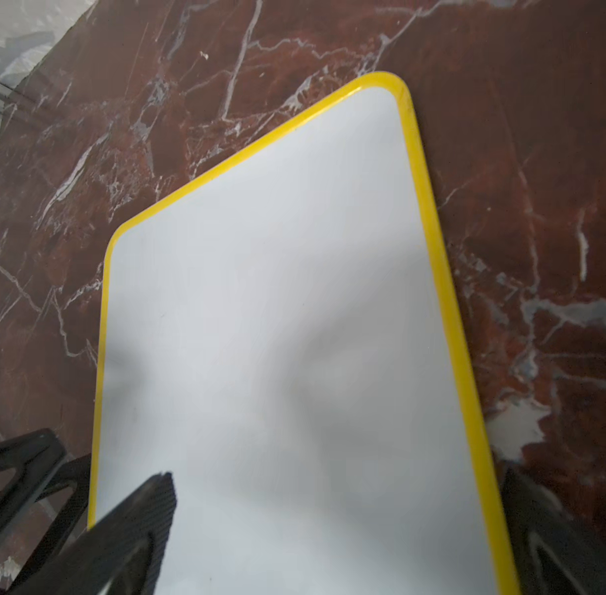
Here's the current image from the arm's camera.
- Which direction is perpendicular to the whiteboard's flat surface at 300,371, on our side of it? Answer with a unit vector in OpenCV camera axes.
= x=-0.58, y=-0.17, z=-0.80
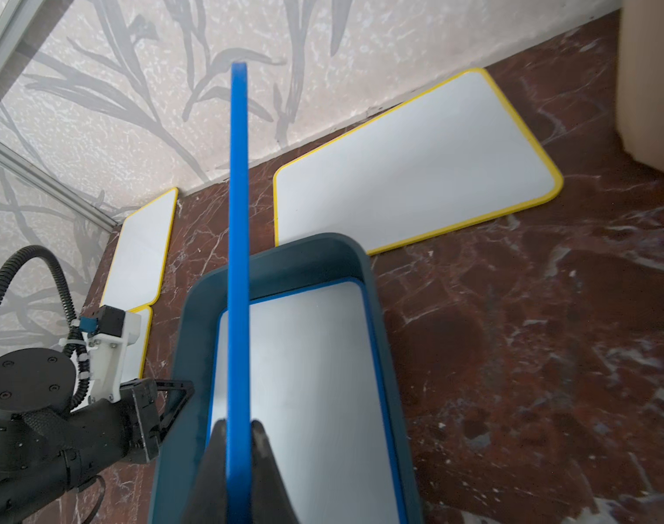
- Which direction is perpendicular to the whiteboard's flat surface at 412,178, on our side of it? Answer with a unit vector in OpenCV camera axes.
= x=-0.34, y=-0.45, z=-0.82
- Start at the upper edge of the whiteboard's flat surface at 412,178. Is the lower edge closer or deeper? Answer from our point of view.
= closer
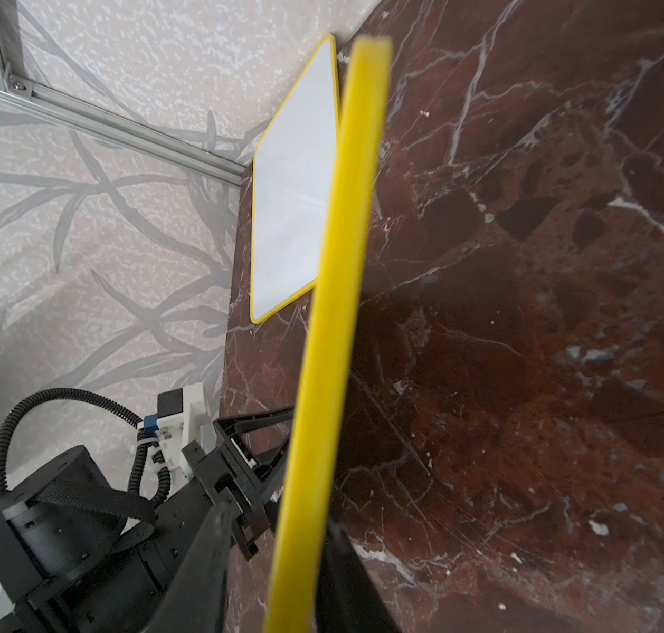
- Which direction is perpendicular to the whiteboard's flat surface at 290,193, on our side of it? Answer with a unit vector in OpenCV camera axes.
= x=-0.78, y=-0.17, z=-0.60
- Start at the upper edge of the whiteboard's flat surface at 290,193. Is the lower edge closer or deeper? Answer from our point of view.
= closer
